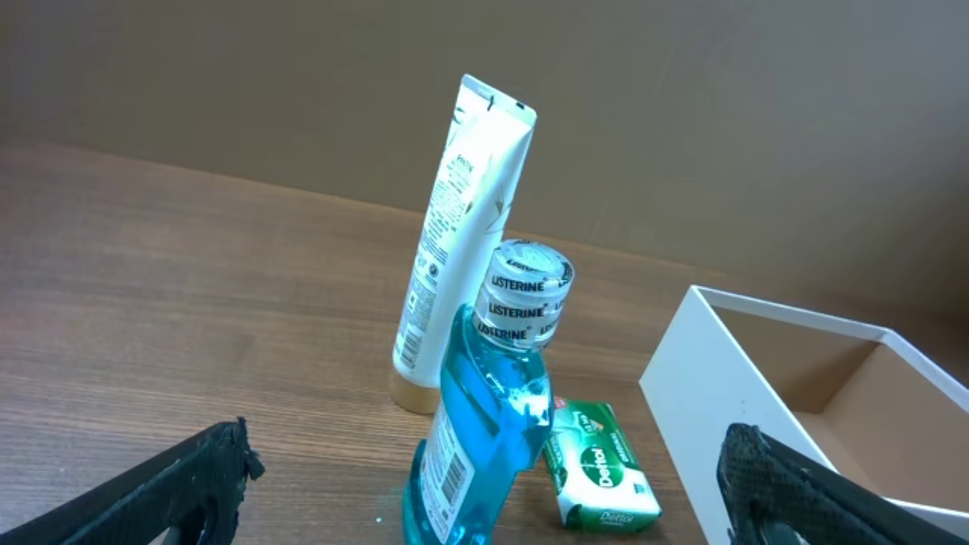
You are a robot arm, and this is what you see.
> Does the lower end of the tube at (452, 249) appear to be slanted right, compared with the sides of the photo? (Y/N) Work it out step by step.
Ends: lower (398, 406); upper (508, 89)
Result: N
